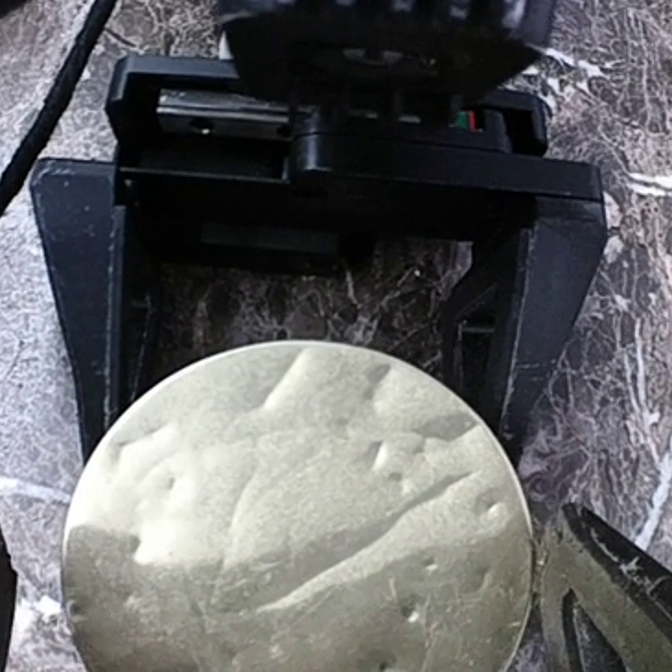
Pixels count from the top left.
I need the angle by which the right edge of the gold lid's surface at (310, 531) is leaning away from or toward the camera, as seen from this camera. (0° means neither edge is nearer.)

away from the camera by 4 deg

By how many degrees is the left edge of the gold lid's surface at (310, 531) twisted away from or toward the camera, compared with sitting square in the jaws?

toward the camera by 1 deg

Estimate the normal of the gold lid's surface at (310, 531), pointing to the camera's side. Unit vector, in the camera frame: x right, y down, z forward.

x=0.10, y=-0.33, z=-0.94

